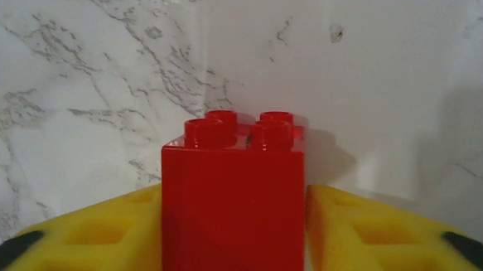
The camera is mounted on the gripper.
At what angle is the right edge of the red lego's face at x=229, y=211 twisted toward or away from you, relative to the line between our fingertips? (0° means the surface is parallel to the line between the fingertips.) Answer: 10° toward me
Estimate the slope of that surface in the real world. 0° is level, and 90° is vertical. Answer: 1°
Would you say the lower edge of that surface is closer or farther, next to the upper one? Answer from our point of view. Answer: farther
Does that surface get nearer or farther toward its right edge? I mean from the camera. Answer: nearer
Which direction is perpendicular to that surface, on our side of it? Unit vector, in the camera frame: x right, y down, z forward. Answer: [-0.18, 0.21, -0.96]
